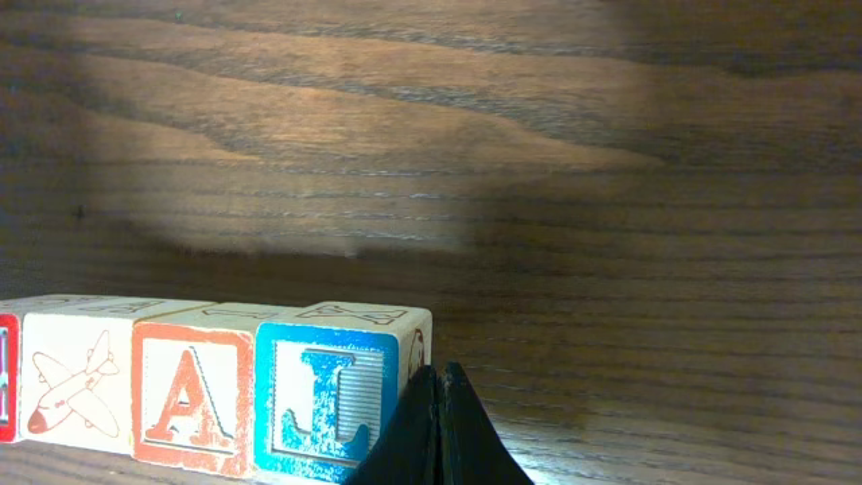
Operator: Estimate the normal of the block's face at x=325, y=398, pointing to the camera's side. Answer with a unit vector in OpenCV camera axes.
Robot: x=-0.18, y=0.00, z=-0.98
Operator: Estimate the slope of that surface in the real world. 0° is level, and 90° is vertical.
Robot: 1 deg
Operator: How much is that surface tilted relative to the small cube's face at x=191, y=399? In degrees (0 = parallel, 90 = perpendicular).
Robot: 0 deg
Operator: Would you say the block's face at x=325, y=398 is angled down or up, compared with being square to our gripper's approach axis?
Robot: Up
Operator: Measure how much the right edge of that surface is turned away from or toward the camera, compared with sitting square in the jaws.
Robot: Toward the camera by 11 deg
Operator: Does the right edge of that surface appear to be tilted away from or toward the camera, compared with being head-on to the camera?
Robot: Toward the camera
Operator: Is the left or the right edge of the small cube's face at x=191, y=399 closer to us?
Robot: The right edge
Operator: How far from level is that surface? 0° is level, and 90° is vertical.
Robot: 1 deg
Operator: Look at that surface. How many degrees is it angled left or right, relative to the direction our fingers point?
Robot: Left by 12 deg
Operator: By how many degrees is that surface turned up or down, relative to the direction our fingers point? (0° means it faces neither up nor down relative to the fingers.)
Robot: Up by 25 deg
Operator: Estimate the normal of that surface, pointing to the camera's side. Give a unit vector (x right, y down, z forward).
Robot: x=-0.18, y=0.00, z=-0.98
